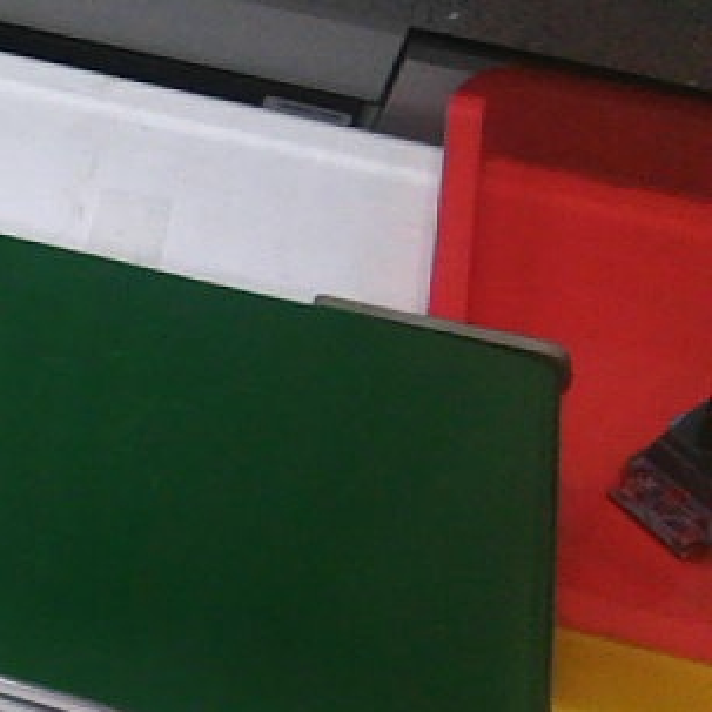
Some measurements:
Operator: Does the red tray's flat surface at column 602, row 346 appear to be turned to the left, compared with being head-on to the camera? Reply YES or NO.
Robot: NO
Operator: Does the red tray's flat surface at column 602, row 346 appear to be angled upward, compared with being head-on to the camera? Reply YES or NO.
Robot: YES
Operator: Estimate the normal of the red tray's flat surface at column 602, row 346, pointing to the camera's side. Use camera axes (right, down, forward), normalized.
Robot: x=0.29, y=-0.62, z=-0.73
